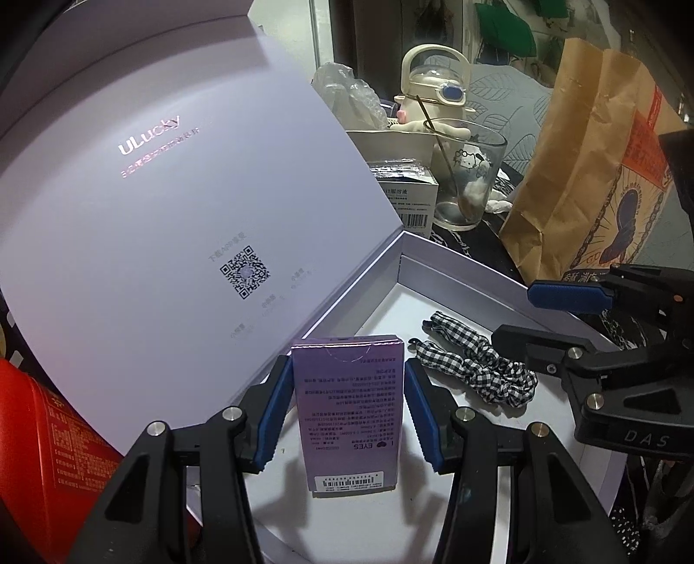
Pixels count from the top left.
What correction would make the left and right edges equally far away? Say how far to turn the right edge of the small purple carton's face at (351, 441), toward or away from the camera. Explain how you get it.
Normal (right, down, forward): [0.07, 0.09, -0.99]
Result: turn it toward the camera by 6 degrees
